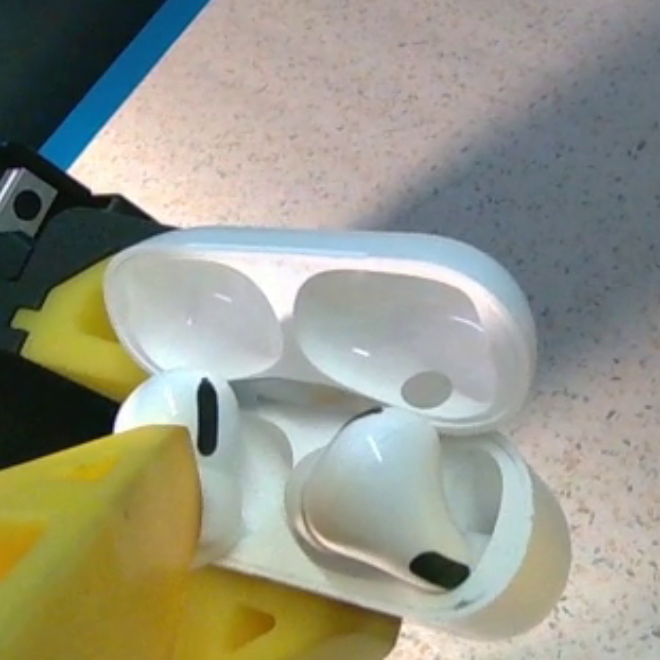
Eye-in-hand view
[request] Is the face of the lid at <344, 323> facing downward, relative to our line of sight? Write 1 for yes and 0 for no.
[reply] 1
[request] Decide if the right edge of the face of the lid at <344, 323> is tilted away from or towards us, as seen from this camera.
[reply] Towards.
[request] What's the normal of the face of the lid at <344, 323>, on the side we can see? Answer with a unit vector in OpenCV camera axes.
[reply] x=-0.49, y=0.50, z=-0.71
